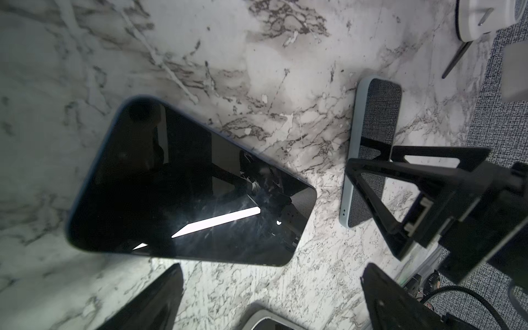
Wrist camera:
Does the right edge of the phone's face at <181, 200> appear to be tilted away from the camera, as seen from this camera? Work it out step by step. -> Normal (right, down, forward): (0.55, 0.22, -0.81)
Result: Yes
